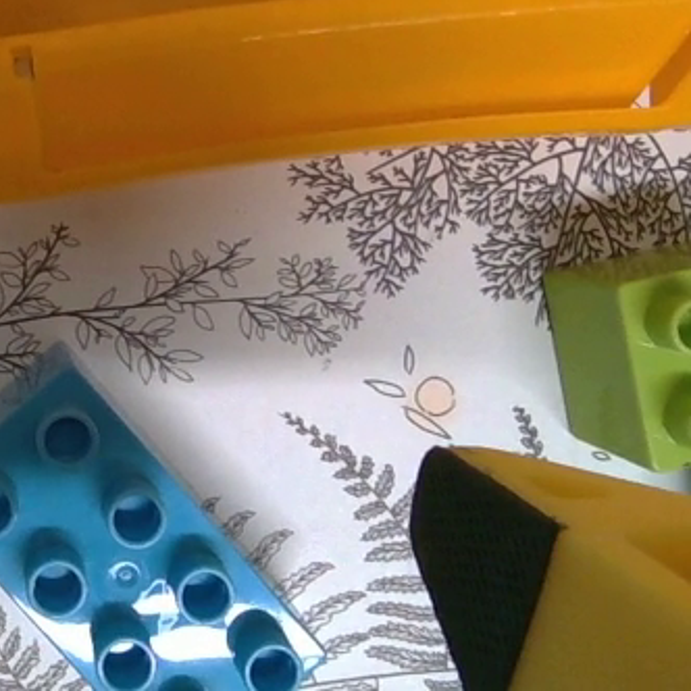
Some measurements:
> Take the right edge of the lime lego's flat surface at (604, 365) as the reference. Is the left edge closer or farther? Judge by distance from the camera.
Farther.
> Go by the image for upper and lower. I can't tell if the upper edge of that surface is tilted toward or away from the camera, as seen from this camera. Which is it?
Toward.
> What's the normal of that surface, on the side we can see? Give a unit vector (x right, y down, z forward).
(-0.90, 0.22, -0.39)
